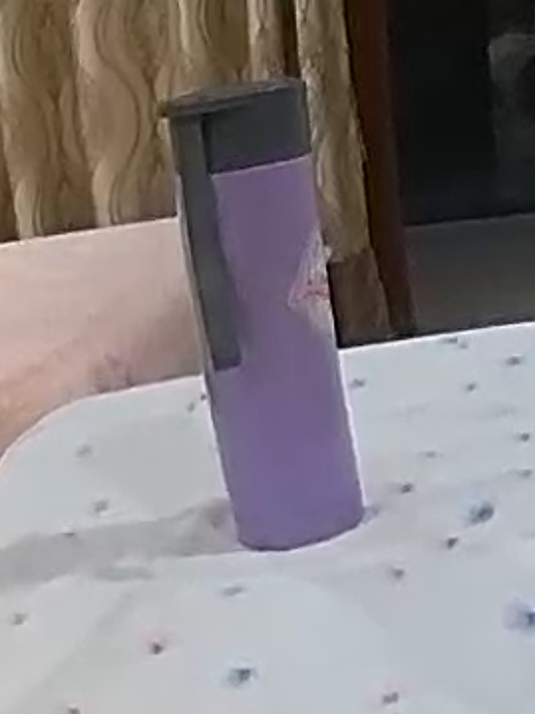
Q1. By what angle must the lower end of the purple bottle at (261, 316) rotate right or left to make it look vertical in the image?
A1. Turn it 10 degrees left.

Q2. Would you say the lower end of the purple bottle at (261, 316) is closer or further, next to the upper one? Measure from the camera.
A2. Further.

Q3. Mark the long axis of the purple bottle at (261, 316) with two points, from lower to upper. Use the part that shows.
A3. (312, 544) and (227, 86)

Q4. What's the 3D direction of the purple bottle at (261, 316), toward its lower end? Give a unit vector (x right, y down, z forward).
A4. (0.20, 0.94, 0.27)

